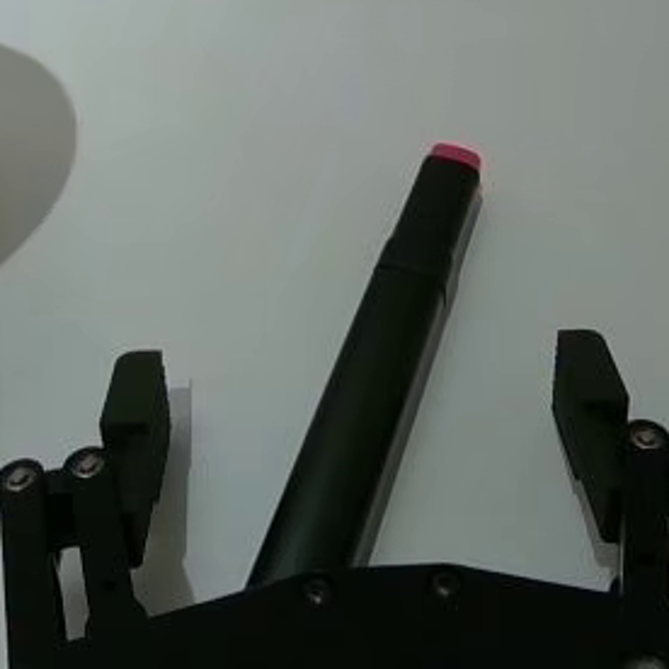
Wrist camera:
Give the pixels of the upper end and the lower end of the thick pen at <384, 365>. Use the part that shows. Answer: <466, 149> and <291, 604>
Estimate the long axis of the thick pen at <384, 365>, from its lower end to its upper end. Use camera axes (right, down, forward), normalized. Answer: (0.36, -0.81, 0.46)
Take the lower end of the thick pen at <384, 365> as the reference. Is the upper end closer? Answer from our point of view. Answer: no
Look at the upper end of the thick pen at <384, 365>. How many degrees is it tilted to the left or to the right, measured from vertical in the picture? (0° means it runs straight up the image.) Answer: to the right by 21°
